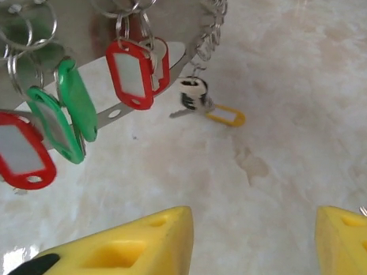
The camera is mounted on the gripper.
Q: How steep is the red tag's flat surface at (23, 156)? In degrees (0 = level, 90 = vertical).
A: 79 deg
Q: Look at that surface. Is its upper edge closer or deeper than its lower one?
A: Closer
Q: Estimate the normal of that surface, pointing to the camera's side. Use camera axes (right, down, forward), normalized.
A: (0.14, 0.65, -0.74)
